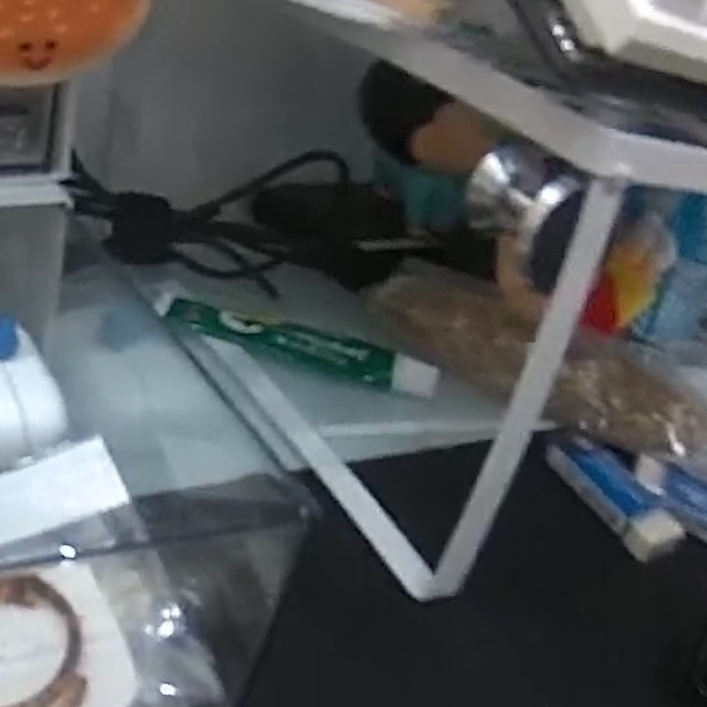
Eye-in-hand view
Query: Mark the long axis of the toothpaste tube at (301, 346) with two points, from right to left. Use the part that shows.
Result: (436, 386) and (165, 310)
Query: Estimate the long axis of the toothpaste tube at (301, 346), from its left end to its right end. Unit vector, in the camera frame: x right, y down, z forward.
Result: (0.96, 0.26, 0.07)
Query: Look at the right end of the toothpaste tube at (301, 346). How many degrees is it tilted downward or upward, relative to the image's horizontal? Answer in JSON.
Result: {"direction": "down", "degrees": 16}
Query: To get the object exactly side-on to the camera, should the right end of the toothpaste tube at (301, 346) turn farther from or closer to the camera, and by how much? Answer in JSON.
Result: {"turn": "closer", "degrees": 1}
